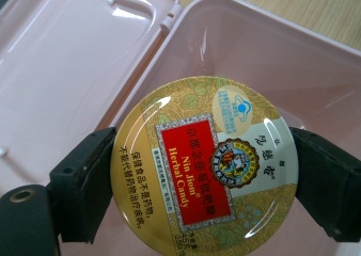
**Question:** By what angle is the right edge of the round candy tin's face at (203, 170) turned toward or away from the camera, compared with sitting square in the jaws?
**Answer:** 0 deg

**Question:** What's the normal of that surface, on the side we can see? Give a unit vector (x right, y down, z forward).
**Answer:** (0.01, -0.04, -1.00)

